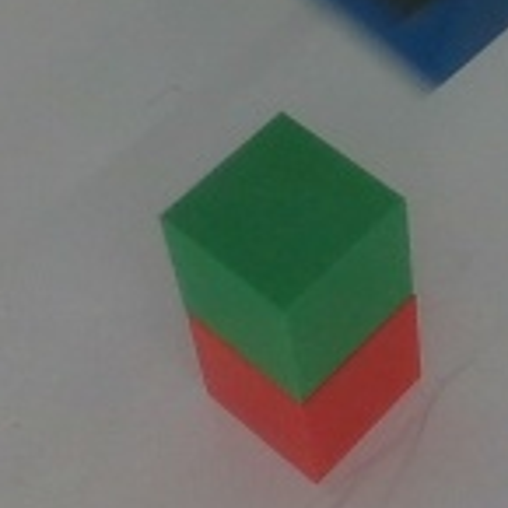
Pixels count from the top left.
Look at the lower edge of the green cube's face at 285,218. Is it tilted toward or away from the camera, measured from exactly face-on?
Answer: Toward the camera.
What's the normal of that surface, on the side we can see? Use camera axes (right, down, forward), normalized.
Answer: (-0.11, -0.51, -0.85)
